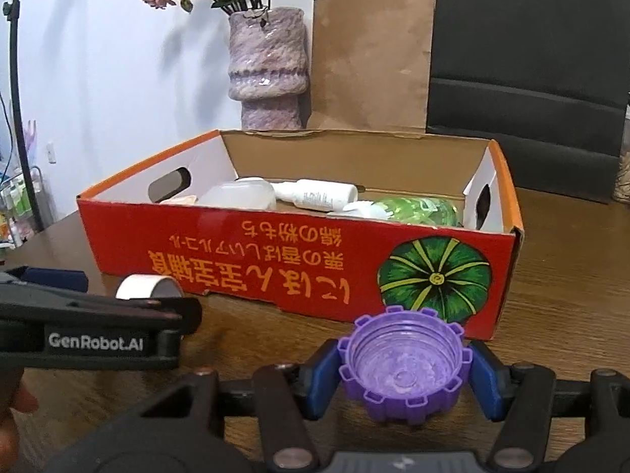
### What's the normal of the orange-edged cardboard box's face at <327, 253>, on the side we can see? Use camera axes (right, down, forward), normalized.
[-0.35, 0.48, -0.80]

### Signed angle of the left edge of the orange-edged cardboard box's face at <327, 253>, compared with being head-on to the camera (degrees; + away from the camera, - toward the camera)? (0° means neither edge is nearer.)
22

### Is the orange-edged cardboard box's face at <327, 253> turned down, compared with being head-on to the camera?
yes

